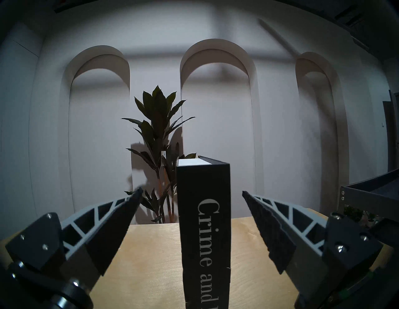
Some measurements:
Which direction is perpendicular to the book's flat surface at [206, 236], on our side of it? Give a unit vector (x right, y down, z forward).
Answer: [0.16, 0.01, -0.99]
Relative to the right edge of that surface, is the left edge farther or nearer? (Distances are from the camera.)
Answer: Nearer.
